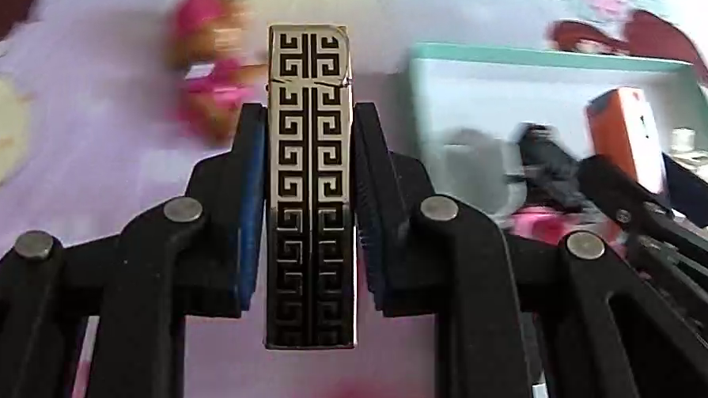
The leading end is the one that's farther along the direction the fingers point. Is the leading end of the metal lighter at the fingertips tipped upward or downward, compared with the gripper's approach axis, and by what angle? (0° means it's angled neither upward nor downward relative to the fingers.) 45° up
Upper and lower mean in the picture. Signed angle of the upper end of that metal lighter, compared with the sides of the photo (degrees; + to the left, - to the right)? 1
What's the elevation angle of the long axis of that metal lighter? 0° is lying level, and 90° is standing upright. 14°
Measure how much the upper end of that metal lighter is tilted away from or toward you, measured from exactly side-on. 7° away
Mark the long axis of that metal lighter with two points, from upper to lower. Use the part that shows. 307,24 and 313,350
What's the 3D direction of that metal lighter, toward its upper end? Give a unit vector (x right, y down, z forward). x=-0.05, y=-1.00, z=0.09
